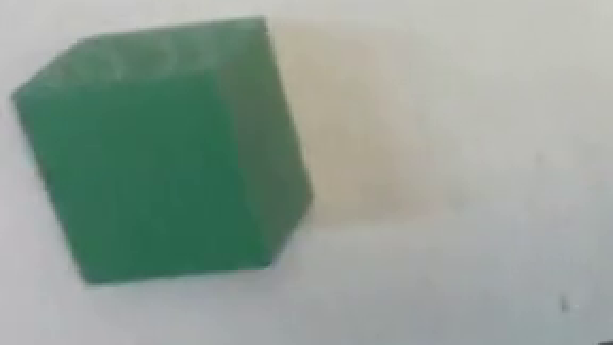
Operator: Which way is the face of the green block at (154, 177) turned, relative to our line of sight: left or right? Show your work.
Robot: Normal (right, down, forward): (-0.21, 0.34, -0.92)
Result: Left
